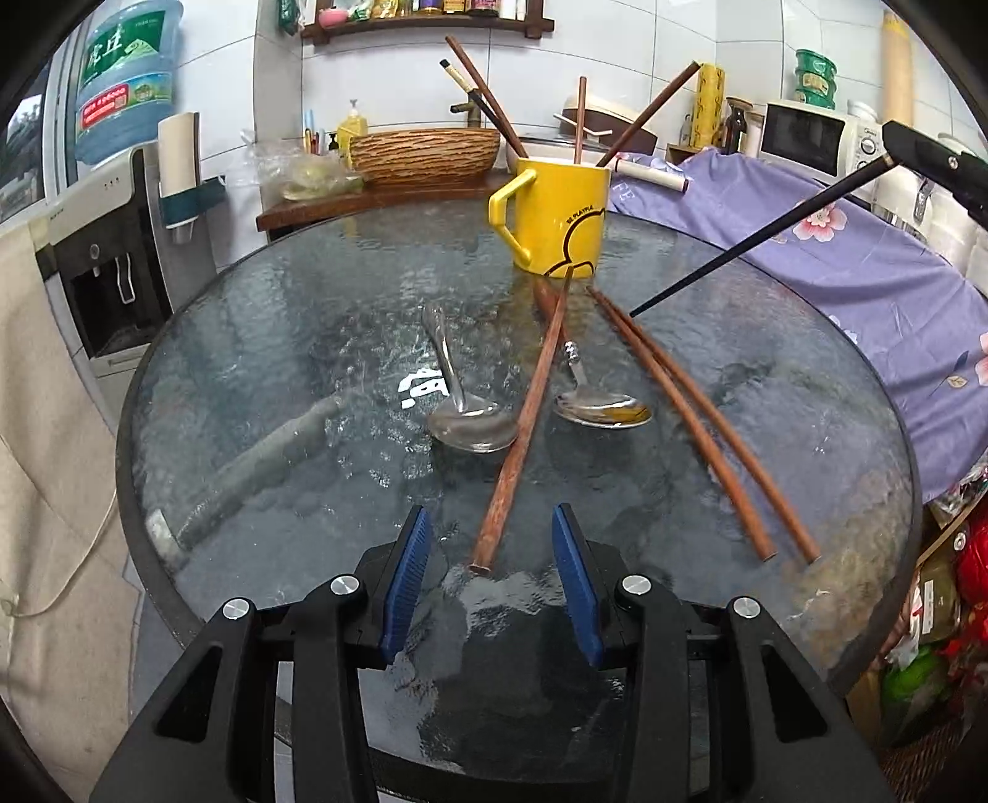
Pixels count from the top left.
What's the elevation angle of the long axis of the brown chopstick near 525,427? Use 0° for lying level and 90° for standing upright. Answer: 1°
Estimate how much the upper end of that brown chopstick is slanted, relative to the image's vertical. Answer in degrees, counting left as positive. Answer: -17
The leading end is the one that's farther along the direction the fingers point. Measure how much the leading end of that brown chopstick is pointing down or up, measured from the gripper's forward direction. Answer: 28° up
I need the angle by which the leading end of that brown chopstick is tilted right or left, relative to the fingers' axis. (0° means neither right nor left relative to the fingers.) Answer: 18° right
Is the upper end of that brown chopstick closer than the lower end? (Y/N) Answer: N
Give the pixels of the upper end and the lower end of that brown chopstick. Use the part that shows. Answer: 568,280 and 478,573
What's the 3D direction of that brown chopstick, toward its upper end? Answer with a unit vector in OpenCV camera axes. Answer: [0.27, -0.63, 0.73]
